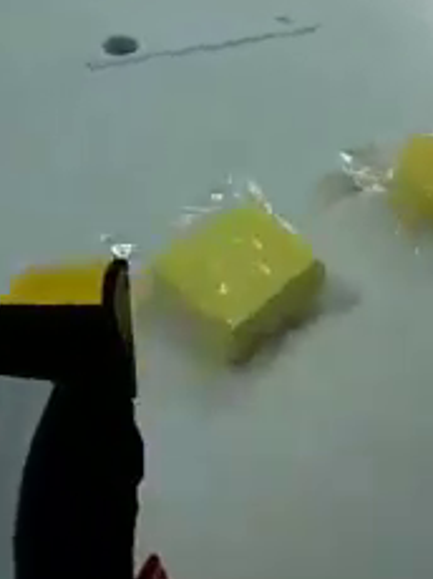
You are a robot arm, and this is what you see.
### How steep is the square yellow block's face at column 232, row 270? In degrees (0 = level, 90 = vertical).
0°

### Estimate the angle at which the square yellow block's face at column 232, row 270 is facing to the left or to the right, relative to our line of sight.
1° to the right

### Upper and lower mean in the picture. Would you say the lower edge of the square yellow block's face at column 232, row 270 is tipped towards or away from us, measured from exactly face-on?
Towards us

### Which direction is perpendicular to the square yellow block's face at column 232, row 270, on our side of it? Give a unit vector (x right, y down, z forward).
[0.00, -0.58, -0.82]

